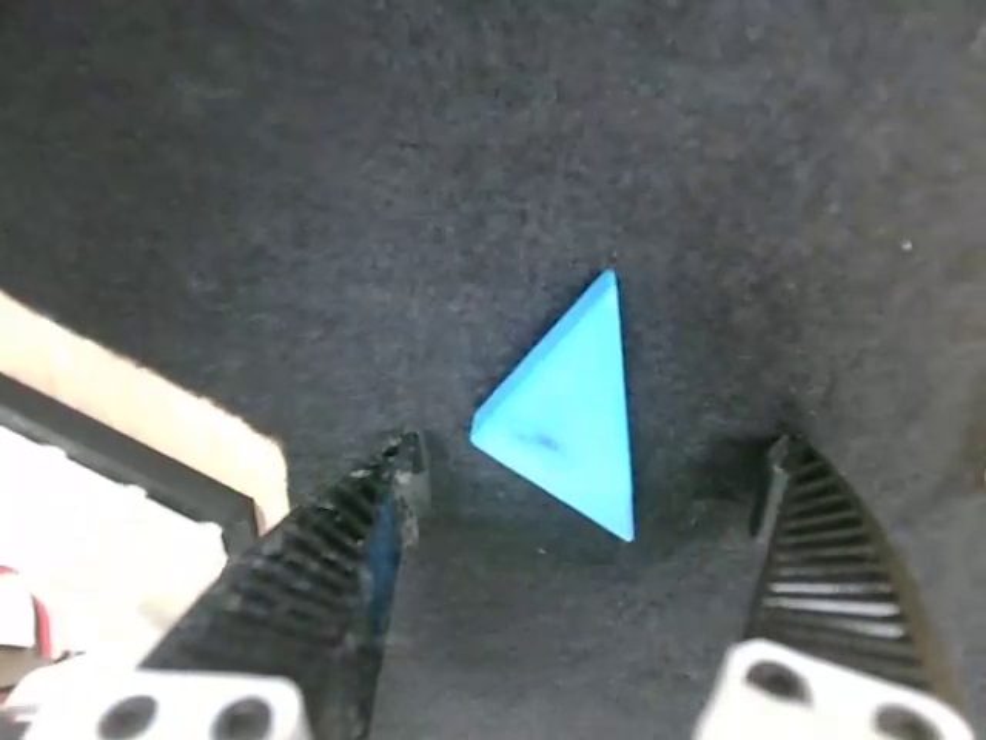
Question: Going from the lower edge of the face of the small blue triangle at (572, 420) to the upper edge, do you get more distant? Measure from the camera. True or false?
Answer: False

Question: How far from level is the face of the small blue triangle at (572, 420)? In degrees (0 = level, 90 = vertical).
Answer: 2°

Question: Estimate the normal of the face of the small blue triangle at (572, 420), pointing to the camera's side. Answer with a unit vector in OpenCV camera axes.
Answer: (-0.10, 0.46, -0.88)

